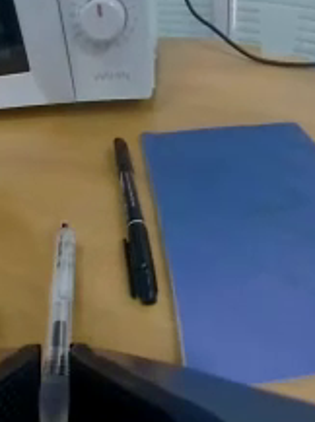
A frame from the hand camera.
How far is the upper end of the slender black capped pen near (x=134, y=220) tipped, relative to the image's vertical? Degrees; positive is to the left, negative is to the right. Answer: 9
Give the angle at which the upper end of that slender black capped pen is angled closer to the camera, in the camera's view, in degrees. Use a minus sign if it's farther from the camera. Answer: -48
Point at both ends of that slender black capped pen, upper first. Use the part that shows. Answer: (x=119, y=138) and (x=146, y=305)
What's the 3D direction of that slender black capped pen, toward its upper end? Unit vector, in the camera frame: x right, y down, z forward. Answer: (-0.17, -0.70, 0.69)
